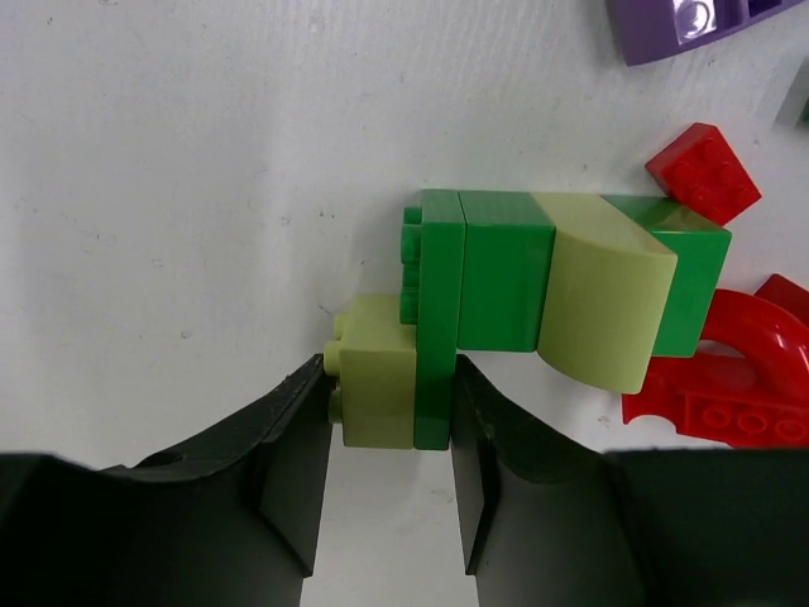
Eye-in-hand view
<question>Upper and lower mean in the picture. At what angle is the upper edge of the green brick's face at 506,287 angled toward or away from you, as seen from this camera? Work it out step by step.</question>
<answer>Normal (right, down, forward): (-0.07, 0.44, -0.89)
Result: 25 deg toward me</answer>
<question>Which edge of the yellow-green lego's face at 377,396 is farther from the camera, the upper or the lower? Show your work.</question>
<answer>Normal (right, down, forward): (-0.02, 0.43, -0.90)
Result: the lower edge</answer>
